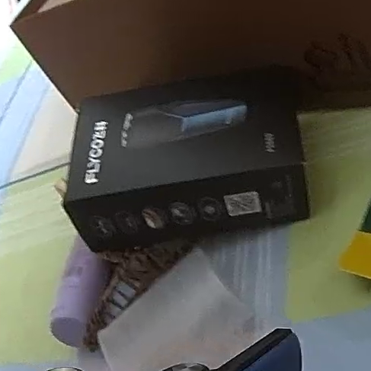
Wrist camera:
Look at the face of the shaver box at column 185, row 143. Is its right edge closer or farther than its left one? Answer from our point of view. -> Closer
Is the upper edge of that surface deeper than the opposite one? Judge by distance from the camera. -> Yep
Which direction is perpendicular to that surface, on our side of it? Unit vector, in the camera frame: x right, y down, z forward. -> x=-0.23, y=-0.64, z=-0.73
